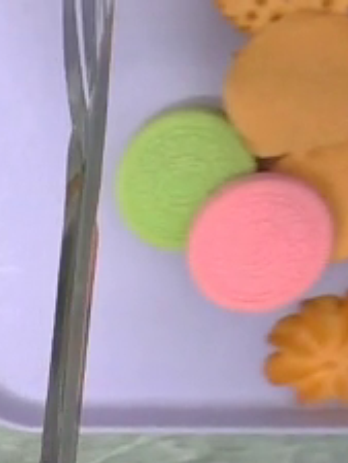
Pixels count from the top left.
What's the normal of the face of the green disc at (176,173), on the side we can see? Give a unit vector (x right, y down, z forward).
[-0.04, 0.25, -0.97]

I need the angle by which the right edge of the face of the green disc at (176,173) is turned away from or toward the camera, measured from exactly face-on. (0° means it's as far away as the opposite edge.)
toward the camera by 2°

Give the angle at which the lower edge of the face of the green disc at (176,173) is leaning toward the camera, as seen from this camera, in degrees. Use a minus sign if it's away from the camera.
-11

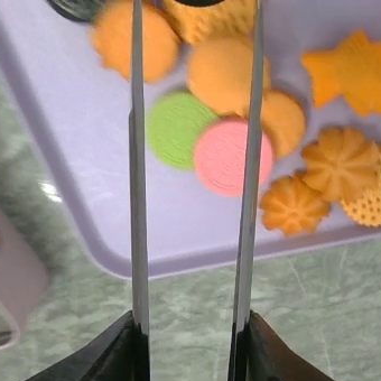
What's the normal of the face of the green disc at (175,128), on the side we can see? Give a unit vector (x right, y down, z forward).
[-0.17, 0.41, -0.90]

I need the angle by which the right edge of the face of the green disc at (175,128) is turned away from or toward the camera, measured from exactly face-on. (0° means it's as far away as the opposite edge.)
toward the camera by 12°

